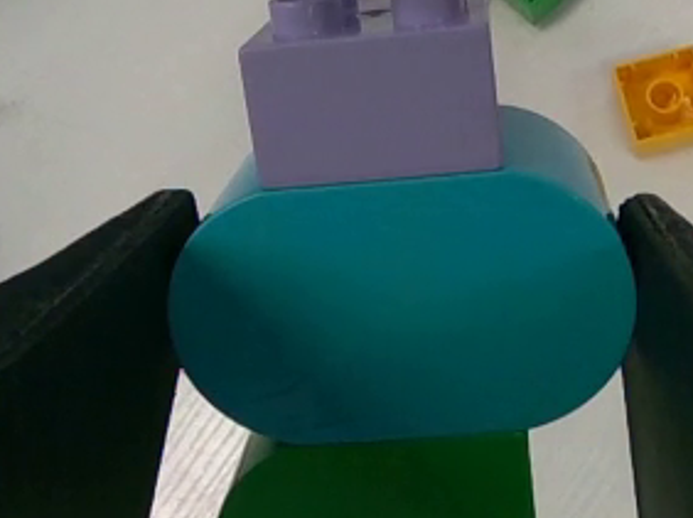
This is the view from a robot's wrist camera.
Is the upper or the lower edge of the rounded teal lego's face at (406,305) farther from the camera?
The lower edge.
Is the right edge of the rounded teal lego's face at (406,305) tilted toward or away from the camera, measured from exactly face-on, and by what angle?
Toward the camera by 4°.
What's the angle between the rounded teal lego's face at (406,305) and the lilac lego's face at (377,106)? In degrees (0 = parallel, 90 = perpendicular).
1°.
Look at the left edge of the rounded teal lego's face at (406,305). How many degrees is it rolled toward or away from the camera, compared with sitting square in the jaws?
Away from the camera by 2°.
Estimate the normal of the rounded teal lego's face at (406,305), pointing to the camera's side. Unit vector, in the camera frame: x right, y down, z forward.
(-0.12, 0.40, -0.91)
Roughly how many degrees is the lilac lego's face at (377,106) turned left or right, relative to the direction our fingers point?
Left by 4°.
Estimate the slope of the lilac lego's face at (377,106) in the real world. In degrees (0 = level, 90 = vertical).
35°.
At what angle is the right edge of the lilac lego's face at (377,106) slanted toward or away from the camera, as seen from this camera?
Toward the camera by 6°.
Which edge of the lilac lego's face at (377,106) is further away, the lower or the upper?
The lower edge.
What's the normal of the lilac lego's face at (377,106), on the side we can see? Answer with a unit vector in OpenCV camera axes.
(-0.14, 0.41, -0.90)
